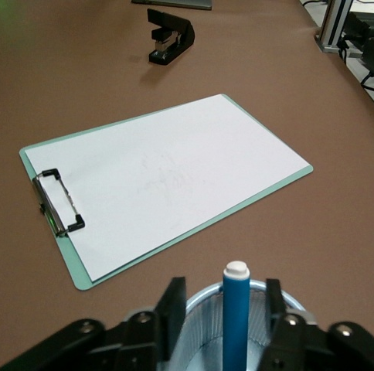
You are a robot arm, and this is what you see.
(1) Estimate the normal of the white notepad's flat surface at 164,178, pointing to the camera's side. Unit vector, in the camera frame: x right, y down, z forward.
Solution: [-0.01, -0.69, -0.72]
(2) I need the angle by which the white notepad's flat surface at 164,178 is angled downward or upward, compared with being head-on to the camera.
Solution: up by 45 degrees
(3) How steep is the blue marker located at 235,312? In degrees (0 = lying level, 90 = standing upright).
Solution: 47 degrees
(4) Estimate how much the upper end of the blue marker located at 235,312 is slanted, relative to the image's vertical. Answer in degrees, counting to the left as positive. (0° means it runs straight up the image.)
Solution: -1
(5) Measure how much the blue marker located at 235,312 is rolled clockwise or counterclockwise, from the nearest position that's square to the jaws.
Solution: CW by 2 degrees
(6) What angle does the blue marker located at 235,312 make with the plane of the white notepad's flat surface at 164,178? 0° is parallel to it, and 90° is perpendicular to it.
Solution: 47 degrees
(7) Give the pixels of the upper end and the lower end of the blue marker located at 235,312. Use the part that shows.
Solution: 236,261 and 235,370
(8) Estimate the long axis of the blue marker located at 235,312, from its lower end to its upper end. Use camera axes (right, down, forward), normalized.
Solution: [0.00, -1.00, -0.07]
